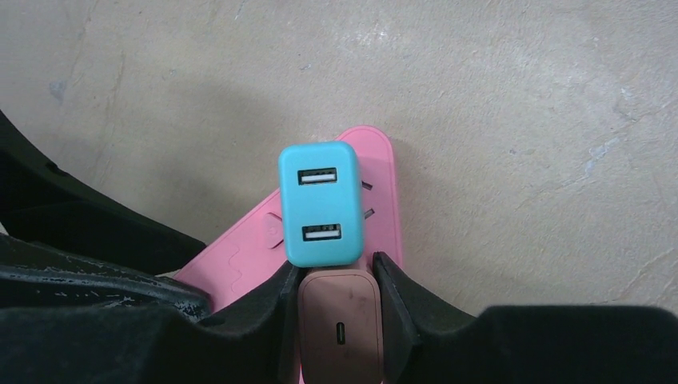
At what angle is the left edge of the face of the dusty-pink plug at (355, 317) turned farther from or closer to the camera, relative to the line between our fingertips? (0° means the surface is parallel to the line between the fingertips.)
1 degree closer to the camera.
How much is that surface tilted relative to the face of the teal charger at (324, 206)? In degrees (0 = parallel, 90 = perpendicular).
6 degrees.
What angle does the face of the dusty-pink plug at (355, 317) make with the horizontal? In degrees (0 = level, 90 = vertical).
17 degrees.
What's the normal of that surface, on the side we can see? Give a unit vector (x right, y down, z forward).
x=0.00, y=-0.04, z=-1.00
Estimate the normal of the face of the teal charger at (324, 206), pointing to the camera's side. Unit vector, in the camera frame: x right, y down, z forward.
x=-0.09, y=0.02, z=-1.00
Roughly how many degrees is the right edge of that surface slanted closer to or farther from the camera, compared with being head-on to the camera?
8 degrees closer to the camera.
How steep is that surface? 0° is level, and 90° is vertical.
11 degrees.
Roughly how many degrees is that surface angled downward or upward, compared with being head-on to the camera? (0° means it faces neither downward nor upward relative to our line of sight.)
4 degrees downward.
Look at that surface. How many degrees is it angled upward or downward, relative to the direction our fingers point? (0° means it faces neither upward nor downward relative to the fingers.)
44 degrees upward.
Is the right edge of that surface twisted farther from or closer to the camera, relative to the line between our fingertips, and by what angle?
4 degrees closer to the camera.
